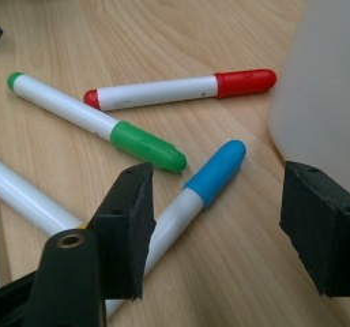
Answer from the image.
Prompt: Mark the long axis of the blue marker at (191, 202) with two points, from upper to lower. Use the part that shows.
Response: (241, 142) and (138, 265)

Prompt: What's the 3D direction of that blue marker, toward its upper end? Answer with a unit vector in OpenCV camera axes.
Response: [0.63, -0.67, 0.38]

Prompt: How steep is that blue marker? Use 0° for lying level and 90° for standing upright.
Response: 4 degrees

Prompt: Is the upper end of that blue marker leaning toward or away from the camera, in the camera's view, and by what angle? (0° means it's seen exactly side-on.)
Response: away from the camera by 20 degrees

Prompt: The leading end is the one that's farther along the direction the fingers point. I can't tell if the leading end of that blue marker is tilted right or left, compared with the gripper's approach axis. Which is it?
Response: right

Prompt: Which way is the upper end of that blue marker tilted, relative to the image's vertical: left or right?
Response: right

